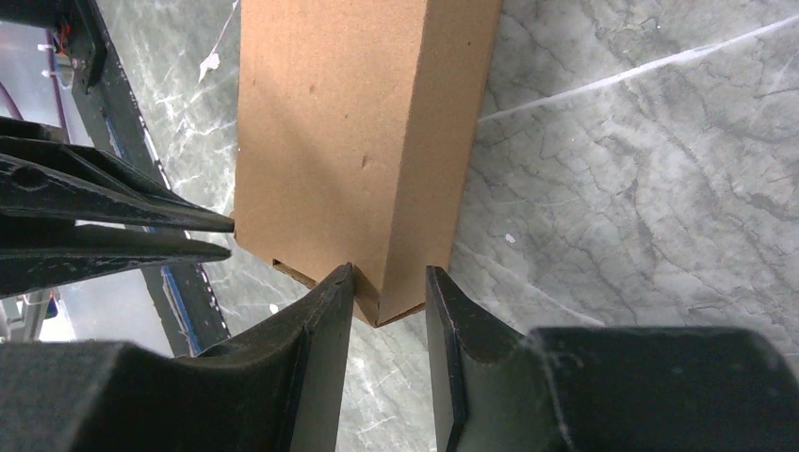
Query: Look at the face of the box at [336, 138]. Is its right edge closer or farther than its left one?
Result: Closer.
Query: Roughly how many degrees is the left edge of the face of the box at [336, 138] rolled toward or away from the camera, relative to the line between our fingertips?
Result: Away by 36°.
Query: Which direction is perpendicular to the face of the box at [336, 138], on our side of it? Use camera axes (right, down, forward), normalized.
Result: [-0.61, 0.16, -0.78]
